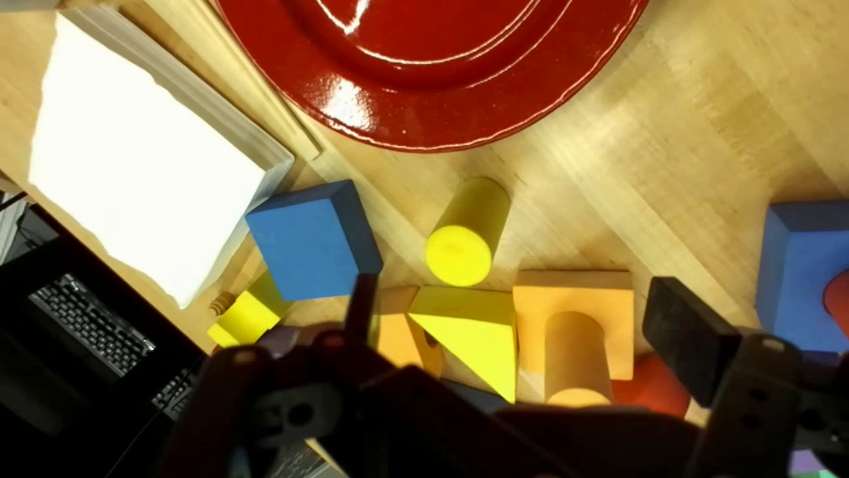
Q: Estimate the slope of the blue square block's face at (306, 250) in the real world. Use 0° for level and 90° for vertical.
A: 1°.
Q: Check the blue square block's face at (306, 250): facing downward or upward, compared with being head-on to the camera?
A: Downward.
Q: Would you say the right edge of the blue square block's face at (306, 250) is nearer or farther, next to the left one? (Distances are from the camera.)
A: Nearer.
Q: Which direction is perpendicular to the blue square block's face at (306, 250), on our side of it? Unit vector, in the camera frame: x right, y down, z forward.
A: [-0.29, 0.44, -0.85]
